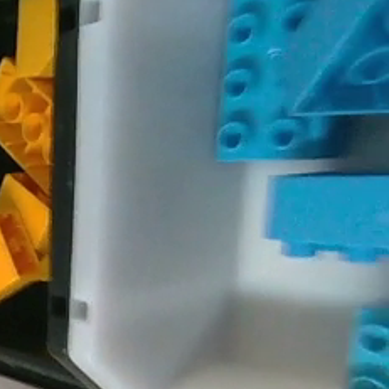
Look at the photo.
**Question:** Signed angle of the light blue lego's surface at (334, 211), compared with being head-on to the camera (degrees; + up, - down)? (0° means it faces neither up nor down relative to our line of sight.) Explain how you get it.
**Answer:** Normal (right, down, forward): [-0.57, 0.09, -0.82]
Result: -7

